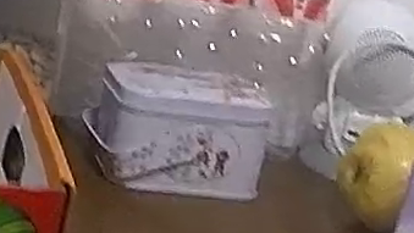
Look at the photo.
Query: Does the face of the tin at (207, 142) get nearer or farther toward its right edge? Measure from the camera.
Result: Farther.
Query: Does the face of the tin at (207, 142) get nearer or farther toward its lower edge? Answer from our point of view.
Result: Farther.
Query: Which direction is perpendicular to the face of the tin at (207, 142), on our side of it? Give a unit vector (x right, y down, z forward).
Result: (0.32, 0.26, -0.91)
